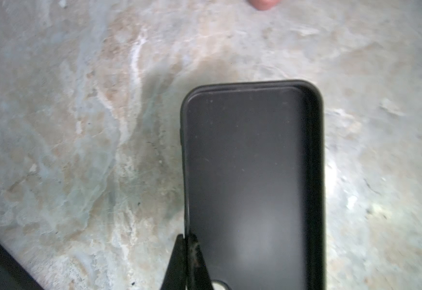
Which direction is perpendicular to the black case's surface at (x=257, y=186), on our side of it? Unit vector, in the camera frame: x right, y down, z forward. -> (0.15, 0.06, -0.99)
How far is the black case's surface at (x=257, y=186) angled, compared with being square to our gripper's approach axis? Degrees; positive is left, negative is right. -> 1
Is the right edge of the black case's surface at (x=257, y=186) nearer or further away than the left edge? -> further away
